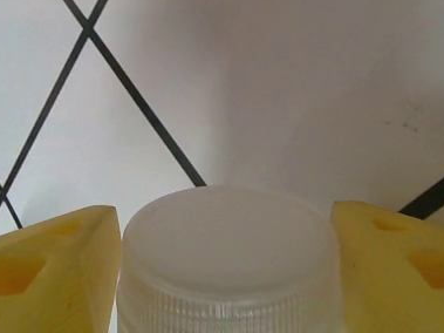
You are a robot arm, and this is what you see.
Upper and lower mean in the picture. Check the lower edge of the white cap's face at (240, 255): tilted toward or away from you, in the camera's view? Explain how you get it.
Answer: Normal (right, down, forward): x=-0.02, y=-0.88, z=-0.47
Result: Toward me.
